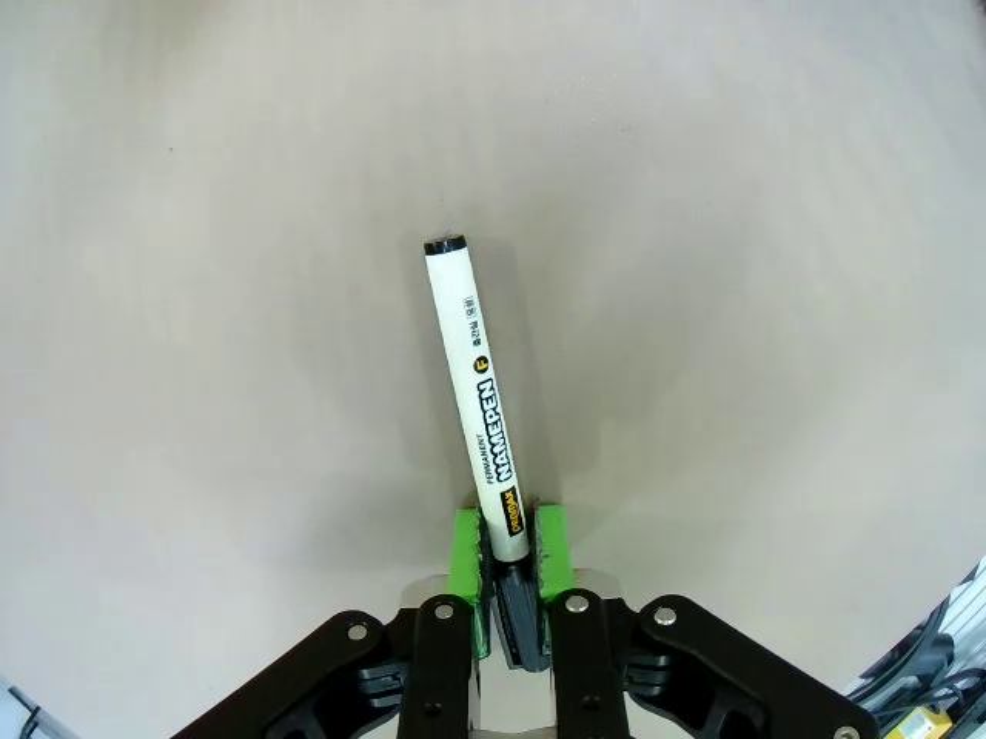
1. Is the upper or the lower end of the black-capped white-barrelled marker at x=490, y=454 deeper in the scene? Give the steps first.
Ends: upper x=448, y=236; lower x=533, y=671
Axis, lower to upper (right, down, forward): (-0.17, -0.95, -0.26)
Result: the lower end
